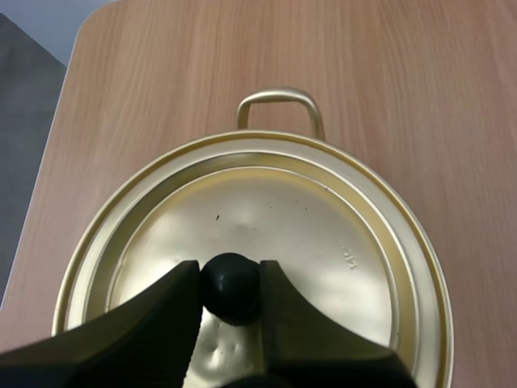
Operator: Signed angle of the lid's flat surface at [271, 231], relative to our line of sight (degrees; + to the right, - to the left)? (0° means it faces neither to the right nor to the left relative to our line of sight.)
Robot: -6
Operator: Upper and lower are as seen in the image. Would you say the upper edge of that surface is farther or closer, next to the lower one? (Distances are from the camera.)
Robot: farther
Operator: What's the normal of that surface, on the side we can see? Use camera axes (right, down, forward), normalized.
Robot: (-0.14, -0.33, -0.94)
